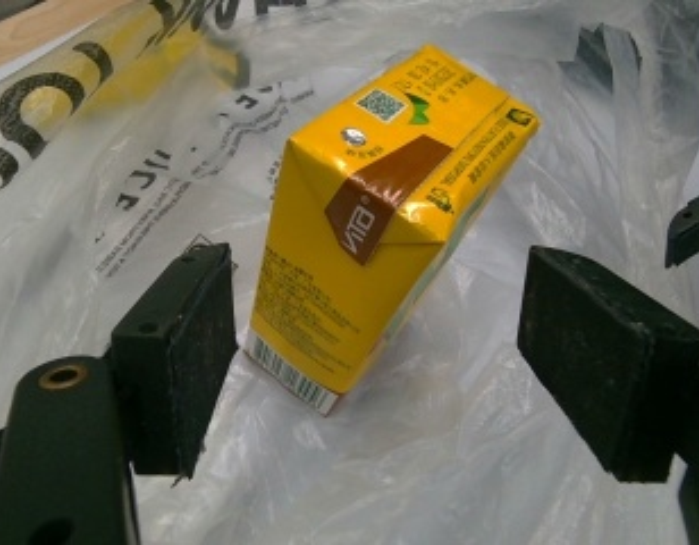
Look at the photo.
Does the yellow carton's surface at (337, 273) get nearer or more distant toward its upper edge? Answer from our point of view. nearer
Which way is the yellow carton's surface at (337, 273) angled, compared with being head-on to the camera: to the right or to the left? left
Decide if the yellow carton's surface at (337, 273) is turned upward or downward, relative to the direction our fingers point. down
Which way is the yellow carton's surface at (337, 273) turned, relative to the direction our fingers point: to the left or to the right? left
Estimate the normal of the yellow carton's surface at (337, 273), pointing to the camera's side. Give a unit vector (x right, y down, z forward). (-0.50, 0.59, -0.63)
